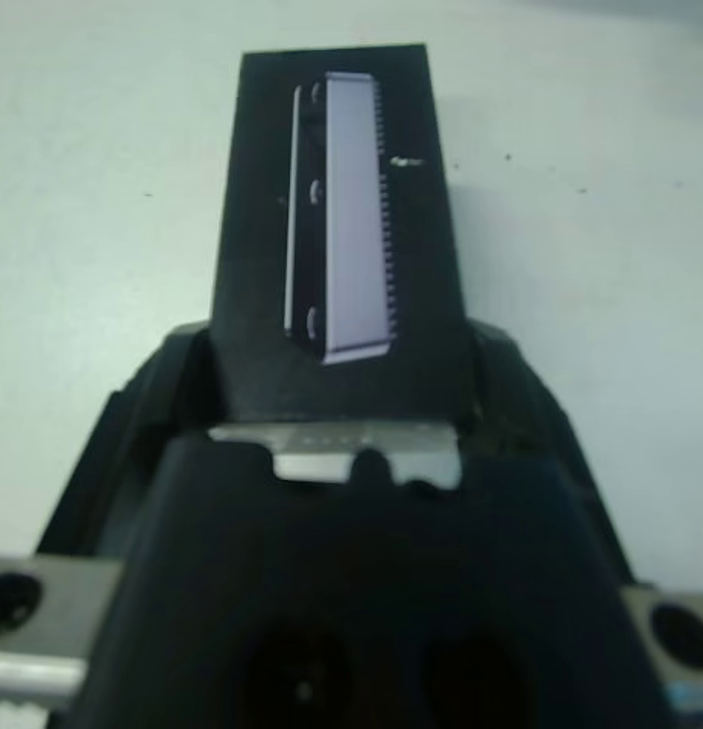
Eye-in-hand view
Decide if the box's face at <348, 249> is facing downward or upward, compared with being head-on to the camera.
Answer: up
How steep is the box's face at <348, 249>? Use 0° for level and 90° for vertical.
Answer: 9°
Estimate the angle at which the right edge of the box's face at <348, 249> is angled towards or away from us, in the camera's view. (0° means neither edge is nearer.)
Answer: towards by 1°
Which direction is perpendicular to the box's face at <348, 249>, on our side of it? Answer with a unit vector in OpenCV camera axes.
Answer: (-0.01, -0.36, -0.93)
